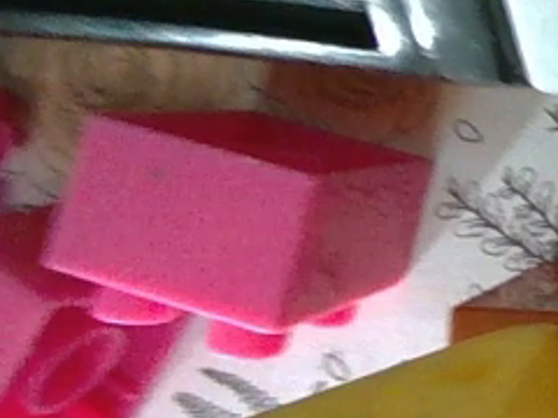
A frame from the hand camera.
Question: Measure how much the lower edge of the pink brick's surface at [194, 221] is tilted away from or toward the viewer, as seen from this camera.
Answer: 6° away

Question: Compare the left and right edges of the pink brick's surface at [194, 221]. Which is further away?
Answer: left

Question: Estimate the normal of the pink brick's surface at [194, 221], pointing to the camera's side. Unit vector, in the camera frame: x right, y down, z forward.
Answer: (-0.55, 0.08, -0.83)

